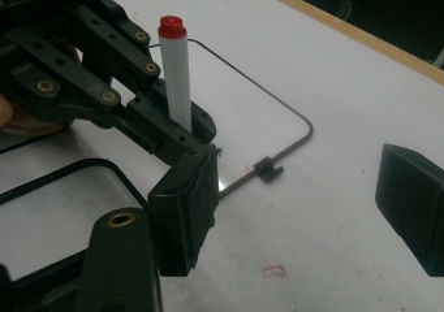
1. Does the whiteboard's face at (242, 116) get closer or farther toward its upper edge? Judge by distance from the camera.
Farther
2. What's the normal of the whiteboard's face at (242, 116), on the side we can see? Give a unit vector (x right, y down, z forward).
[0.04, -0.67, -0.74]
